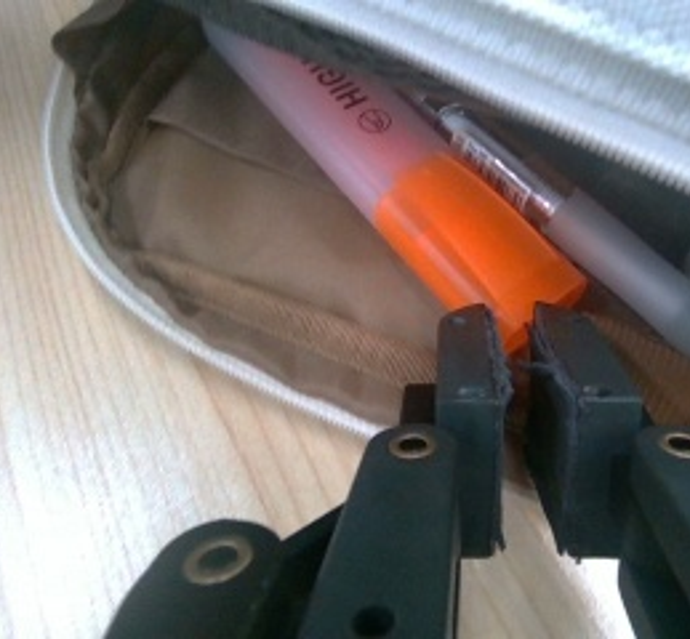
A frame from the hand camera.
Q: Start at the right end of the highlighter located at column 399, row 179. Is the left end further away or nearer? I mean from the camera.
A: Further away.
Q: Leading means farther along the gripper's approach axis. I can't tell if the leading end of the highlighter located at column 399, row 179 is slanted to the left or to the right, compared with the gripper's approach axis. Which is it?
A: Left.
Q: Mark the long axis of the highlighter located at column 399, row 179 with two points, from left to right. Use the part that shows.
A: column 213, row 12 and column 557, row 320
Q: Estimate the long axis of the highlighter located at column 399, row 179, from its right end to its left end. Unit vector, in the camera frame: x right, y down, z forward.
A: [-0.63, -0.67, 0.39]
